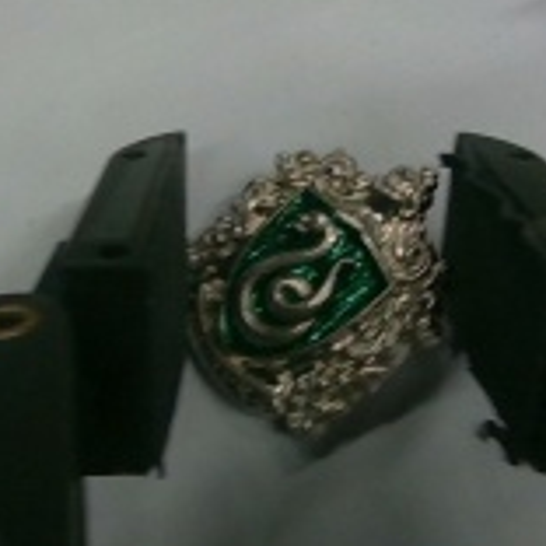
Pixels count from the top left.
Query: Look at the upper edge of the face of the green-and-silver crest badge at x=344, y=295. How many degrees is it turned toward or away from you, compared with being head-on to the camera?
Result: Away by 6°
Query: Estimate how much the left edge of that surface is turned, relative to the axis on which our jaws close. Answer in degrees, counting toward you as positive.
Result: -12
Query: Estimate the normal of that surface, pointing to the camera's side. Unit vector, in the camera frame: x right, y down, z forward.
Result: [-0.18, -0.13, -0.97]
